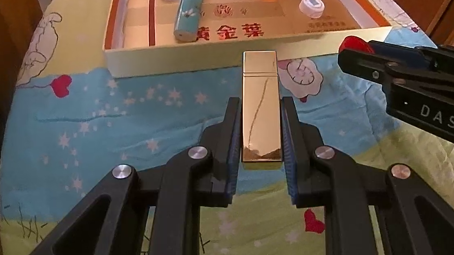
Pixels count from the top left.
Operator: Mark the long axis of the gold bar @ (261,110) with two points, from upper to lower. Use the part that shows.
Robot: (259,51) and (263,168)
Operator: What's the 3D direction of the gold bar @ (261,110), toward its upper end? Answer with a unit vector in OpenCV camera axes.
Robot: [0.04, -0.93, 0.37]
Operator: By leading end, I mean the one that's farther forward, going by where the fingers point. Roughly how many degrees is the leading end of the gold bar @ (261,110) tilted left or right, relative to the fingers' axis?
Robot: 2 degrees left
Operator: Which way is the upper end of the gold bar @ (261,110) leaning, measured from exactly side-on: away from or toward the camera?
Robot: Away
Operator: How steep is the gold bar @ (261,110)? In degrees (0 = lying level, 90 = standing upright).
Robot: 6 degrees
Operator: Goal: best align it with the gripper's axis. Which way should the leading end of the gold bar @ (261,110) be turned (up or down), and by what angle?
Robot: Turn it 33 degrees down
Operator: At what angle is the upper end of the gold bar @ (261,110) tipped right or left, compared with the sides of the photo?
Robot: 2 degrees left
